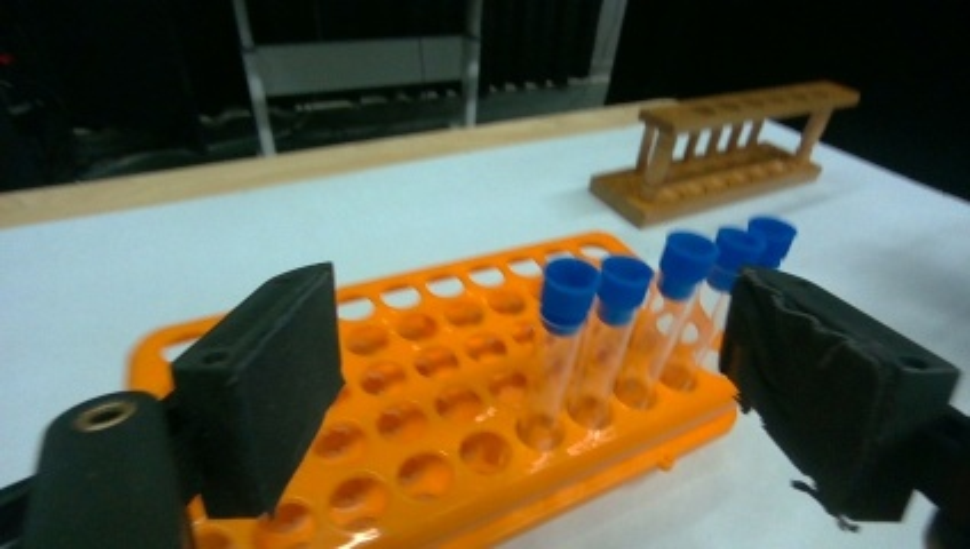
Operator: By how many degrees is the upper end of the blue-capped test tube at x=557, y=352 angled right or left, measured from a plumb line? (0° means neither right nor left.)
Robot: 0°
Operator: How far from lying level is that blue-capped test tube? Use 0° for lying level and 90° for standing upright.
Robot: 87°
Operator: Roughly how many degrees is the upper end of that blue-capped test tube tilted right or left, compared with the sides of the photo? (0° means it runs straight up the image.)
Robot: right by 14°
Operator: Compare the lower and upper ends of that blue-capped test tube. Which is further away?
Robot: the lower end
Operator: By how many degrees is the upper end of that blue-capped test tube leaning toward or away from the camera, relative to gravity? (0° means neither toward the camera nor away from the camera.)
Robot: toward the camera by 3°
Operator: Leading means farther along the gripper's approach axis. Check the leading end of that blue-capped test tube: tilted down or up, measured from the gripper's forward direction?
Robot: down
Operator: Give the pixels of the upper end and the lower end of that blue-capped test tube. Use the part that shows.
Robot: x=580, y=260 and x=532, y=448
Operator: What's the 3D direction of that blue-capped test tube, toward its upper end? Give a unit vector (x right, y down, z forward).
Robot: (0.07, -0.75, -0.66)
